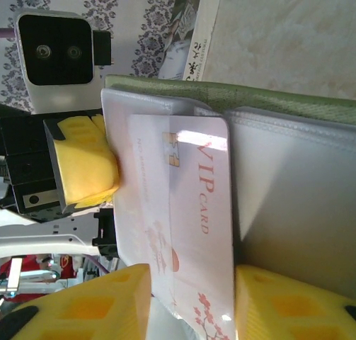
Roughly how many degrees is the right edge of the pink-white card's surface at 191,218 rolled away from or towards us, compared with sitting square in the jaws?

Towards by 49°

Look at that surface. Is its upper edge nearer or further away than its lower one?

Nearer

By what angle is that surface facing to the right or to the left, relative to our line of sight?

Left by 52°

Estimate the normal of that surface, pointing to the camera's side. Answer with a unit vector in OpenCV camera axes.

(-0.77, 0.22, -0.59)

